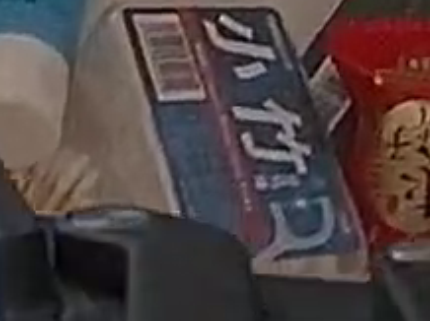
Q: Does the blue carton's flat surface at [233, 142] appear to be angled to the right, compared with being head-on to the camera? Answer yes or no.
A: Yes
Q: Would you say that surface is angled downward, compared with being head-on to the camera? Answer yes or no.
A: No
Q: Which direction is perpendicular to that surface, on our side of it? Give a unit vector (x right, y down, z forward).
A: [0.40, -0.50, -0.77]
